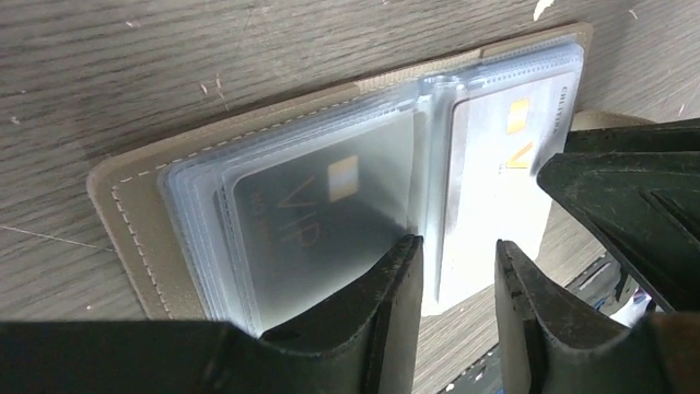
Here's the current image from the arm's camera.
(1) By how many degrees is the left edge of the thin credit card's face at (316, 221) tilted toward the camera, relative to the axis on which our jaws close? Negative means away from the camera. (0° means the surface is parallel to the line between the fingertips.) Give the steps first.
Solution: Normal (right, down, forward): (0.51, 0.45, -0.73)
Line between the fingertips: (0.97, 0.00, -0.23)
Result: 42
